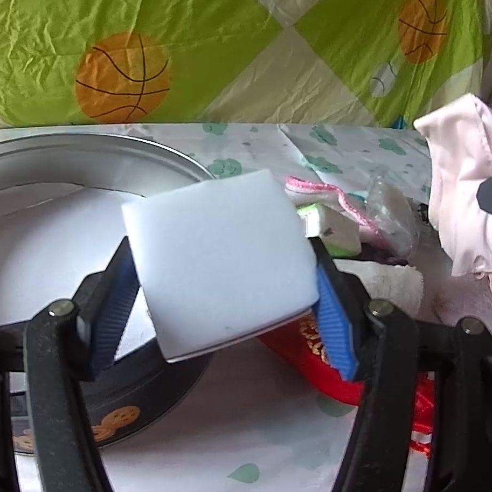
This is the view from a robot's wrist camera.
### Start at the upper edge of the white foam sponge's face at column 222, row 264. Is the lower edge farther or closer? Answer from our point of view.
closer

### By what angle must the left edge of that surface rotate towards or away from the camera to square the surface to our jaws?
turn it away from the camera by 4°

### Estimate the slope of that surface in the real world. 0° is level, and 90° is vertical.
27°

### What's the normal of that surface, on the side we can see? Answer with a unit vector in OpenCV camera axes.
x=0.16, y=-0.38, z=-0.91

